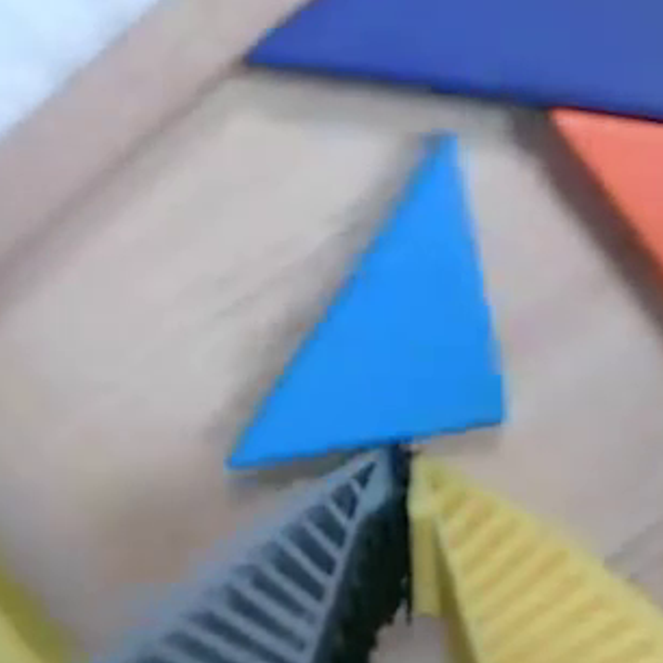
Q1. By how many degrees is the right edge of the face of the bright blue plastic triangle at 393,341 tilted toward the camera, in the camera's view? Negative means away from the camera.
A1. 3

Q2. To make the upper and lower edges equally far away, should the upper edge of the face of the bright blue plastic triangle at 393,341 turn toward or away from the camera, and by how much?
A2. Turn it 11 degrees away from the camera

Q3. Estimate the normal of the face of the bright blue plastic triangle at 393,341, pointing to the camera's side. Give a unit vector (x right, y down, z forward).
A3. x=-0.11, y=0.17, z=-0.98

